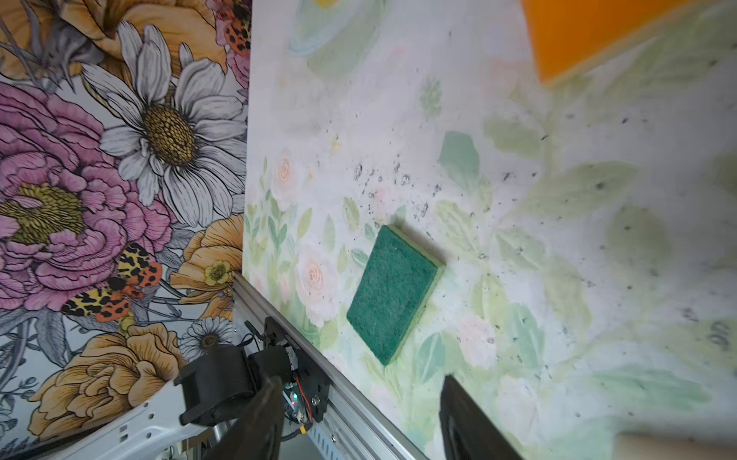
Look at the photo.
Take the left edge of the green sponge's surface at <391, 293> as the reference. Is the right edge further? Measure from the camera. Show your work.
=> Normal (right, down, forward): (-0.70, 0.02, -0.71)
Result: No
